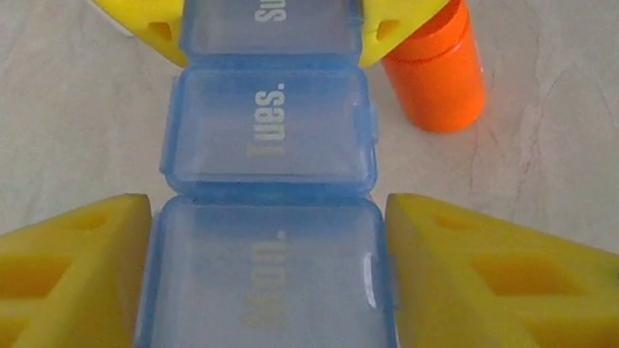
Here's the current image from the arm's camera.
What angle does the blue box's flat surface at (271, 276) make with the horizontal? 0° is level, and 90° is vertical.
21 degrees
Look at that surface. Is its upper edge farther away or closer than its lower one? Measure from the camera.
farther away
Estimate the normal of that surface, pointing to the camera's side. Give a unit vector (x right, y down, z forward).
(0.02, -0.46, -0.89)
